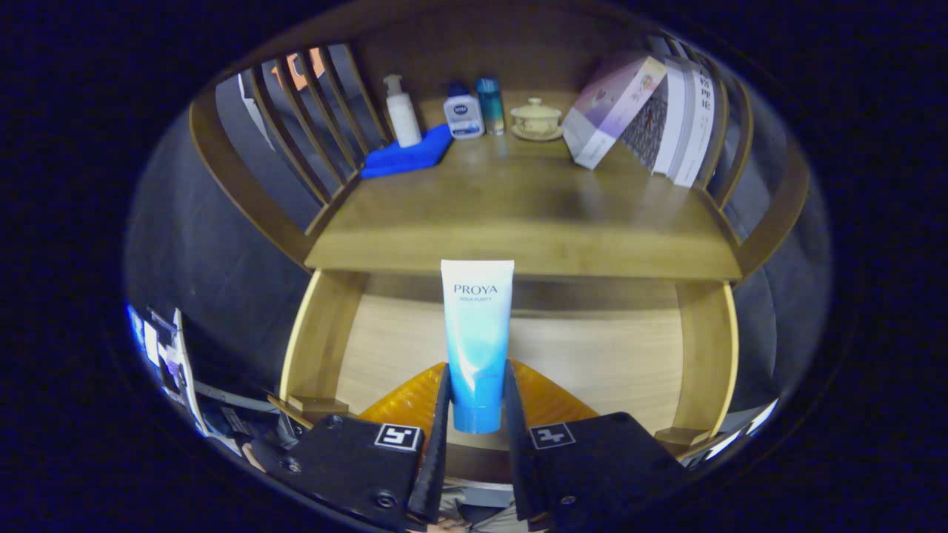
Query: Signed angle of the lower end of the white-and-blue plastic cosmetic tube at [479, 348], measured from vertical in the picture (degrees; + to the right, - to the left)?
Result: -2
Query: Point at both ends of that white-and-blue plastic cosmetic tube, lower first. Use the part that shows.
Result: [475, 434] and [482, 260]
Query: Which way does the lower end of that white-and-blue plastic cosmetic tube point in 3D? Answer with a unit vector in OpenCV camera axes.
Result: (-0.04, 1.00, -0.07)
